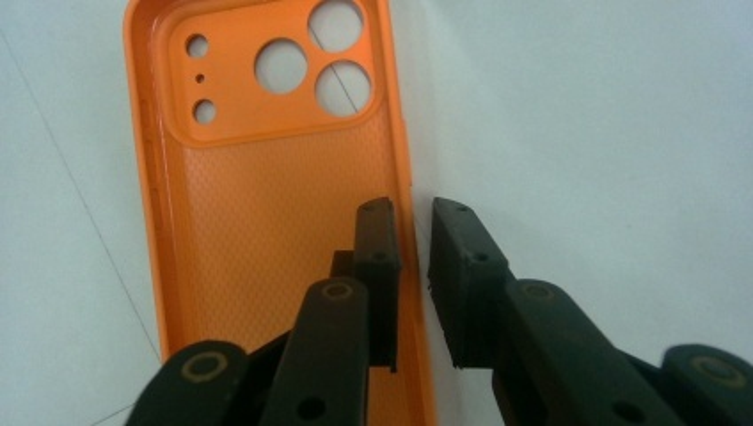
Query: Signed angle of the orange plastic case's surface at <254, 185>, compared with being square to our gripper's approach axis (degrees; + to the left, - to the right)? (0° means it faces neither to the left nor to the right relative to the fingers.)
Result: 5
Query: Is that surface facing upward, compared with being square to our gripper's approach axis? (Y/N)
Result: Y
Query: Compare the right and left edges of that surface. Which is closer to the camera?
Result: The right edge
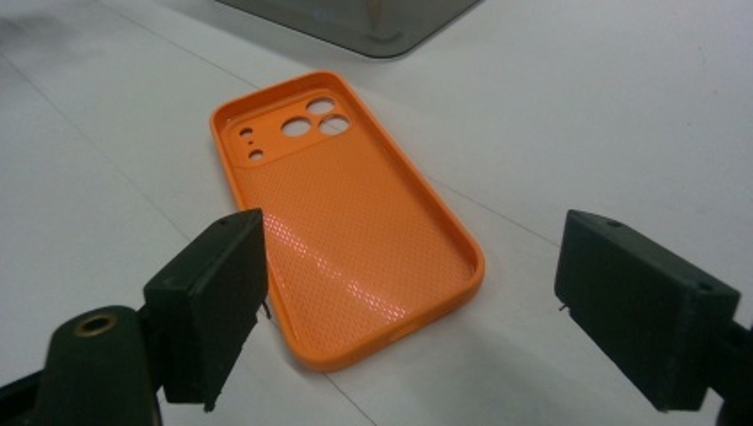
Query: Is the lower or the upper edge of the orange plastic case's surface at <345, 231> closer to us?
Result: The lower edge
